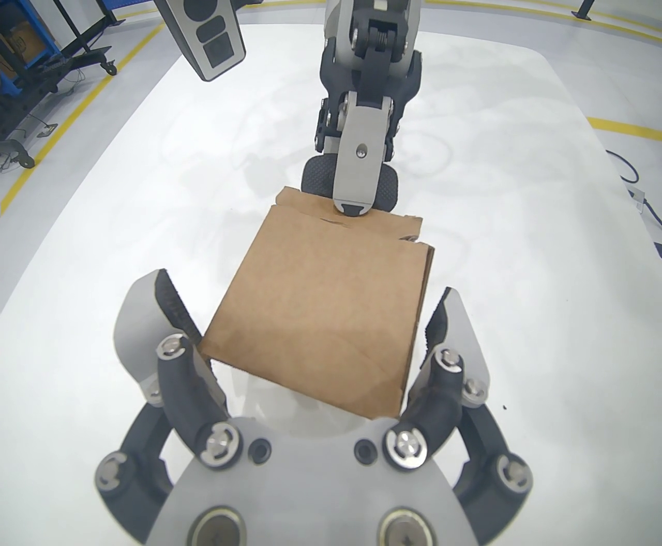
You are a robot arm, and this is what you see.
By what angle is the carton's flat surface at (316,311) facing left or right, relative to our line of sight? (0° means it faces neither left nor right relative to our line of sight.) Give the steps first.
Normal (right, down, forward): (0.16, -0.46, -0.87)
Result: 7° right
